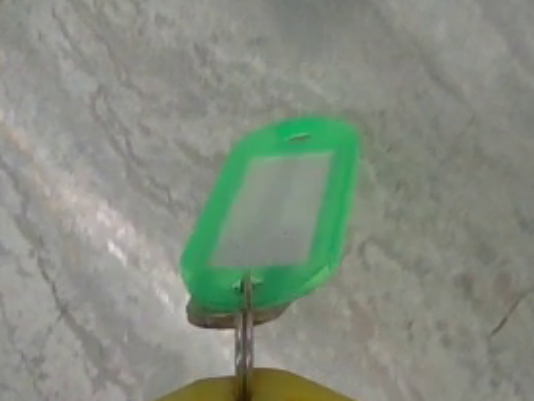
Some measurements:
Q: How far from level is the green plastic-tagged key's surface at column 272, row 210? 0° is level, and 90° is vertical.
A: 67 degrees
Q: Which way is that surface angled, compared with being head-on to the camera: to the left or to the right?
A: left
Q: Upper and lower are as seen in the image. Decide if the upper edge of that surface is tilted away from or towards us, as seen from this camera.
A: away
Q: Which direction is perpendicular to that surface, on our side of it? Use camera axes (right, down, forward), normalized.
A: (-0.22, -0.84, -0.50)
